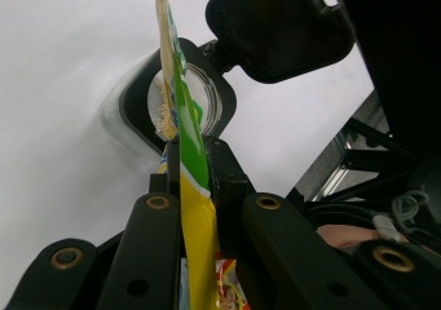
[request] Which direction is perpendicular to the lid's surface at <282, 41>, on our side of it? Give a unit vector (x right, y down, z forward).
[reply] [-0.47, 0.74, -0.48]
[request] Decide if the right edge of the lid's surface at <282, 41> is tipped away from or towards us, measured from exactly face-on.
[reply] Towards.
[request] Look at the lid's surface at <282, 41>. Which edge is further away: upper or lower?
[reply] Lower.
